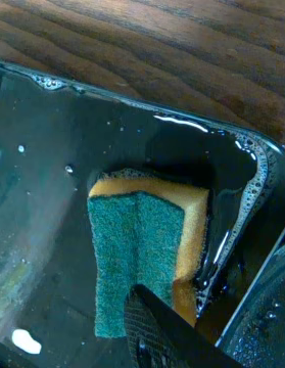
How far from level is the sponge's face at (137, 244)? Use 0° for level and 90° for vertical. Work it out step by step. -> Normal (right, down, forward): x=-0.17, y=0.26, z=-0.95
Up: x=-0.23, y=0.28, z=-0.93
Result: 4 degrees
